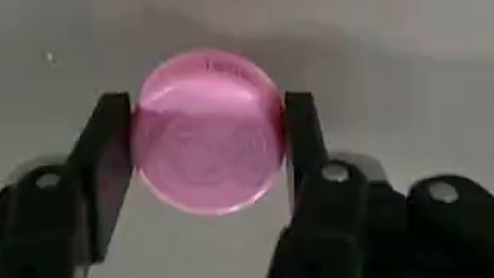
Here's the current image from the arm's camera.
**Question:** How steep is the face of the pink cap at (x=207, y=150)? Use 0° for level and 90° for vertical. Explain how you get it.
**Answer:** Normal (right, down, forward): [0.00, 0.47, -0.88]
Up: [-0.05, 0.50, -0.87]
Result: 4 deg

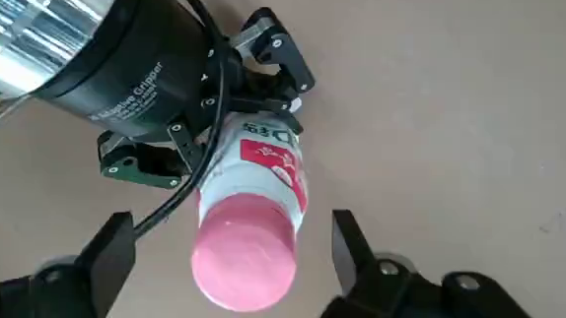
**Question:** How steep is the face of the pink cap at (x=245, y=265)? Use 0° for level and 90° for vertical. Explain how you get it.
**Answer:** Normal (right, down, forward): [0.14, 0.11, -0.98]
Up: [0.04, 0.32, -0.95]
Result: 14 deg

